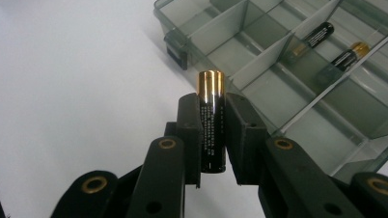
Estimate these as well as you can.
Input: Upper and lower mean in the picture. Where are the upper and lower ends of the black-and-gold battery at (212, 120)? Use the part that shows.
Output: (211, 70) and (214, 172)
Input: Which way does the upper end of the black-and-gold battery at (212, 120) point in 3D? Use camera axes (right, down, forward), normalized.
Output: (-0.02, -0.99, 0.12)
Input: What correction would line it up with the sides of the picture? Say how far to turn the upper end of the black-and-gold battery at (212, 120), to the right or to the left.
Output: Turn it 2 degrees right.
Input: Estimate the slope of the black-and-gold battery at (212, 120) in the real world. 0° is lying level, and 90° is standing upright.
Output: 13 degrees.
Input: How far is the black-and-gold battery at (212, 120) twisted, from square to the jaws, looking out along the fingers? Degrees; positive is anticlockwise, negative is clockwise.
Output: 1
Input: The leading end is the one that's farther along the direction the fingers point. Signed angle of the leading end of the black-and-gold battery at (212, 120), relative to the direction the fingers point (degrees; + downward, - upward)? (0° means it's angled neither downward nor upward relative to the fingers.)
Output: -64
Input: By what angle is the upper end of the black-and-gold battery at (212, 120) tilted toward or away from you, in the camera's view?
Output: 4 degrees away.
